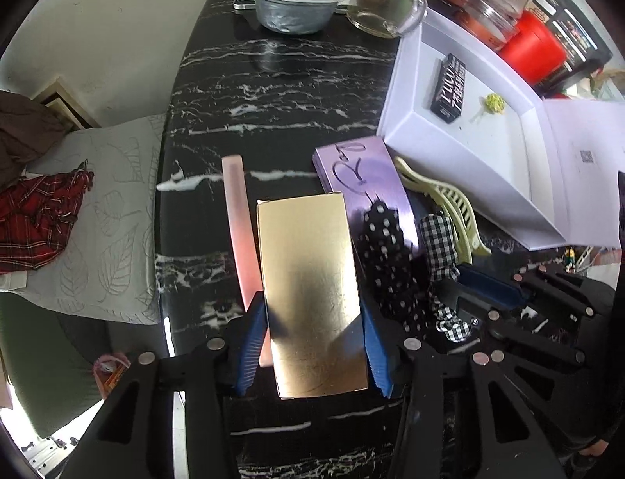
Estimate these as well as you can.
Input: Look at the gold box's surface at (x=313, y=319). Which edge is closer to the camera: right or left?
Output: left
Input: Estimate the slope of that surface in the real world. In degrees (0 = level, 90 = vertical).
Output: 5 degrees
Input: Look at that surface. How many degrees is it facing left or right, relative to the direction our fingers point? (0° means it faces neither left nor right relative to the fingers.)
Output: 12 degrees right
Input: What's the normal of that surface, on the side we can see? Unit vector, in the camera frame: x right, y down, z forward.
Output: (0.21, -0.06, -0.98)
